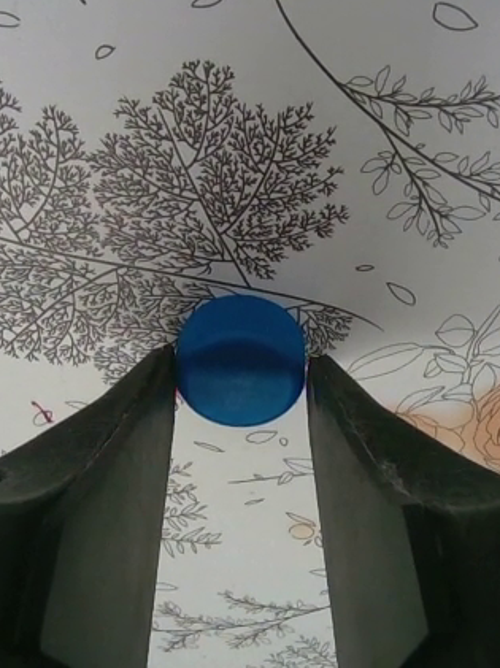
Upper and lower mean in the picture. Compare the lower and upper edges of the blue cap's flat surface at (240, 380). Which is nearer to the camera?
the upper edge
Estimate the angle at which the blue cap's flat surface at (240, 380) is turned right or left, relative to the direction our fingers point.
0°
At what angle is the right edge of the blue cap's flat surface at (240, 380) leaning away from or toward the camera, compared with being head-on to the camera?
1° toward the camera
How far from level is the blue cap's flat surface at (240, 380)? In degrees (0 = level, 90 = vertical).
9°
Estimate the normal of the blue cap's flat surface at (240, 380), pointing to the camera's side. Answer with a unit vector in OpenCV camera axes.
[-0.01, 0.49, -0.87]
